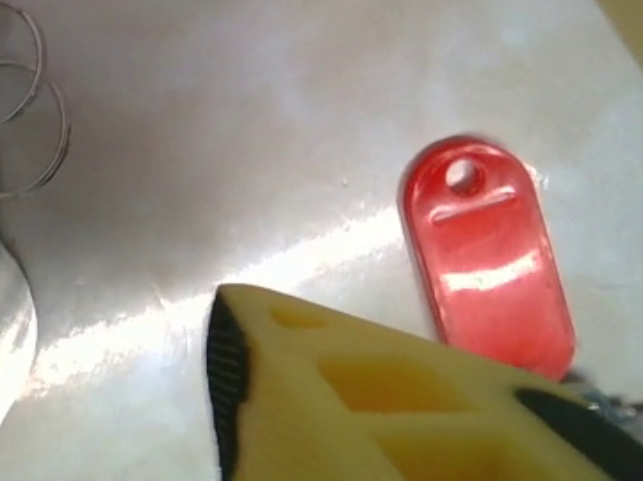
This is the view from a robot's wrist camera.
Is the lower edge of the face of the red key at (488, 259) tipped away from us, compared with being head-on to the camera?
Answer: Yes
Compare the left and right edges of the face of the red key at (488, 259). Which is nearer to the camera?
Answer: Left
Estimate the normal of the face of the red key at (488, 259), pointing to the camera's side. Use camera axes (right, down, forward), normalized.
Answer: [0.32, 0.33, -0.89]
